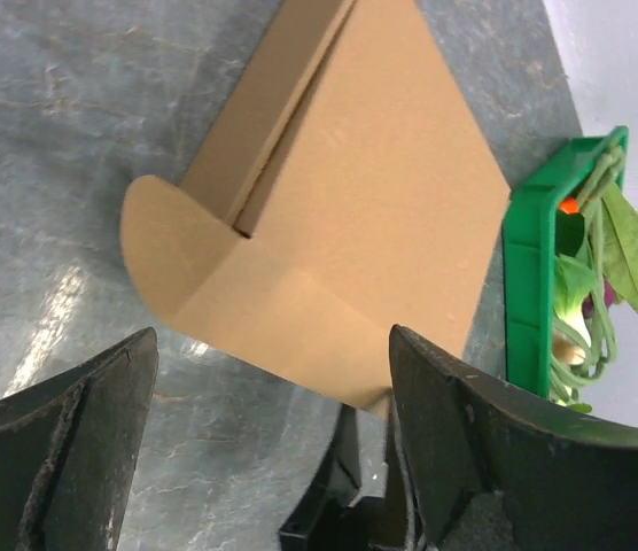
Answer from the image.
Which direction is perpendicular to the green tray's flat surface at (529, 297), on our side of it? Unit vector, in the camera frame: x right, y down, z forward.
(-0.82, 0.45, -0.37)
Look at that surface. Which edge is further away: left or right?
left
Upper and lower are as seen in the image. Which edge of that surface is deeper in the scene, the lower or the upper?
lower
